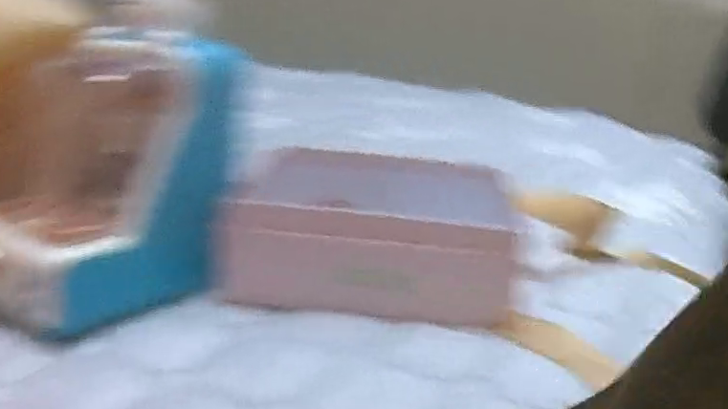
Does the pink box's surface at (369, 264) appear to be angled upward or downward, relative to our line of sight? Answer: downward
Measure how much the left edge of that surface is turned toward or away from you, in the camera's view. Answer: 3 degrees away from me
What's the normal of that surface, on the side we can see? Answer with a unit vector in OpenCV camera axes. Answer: (-0.06, 0.13, -0.99)
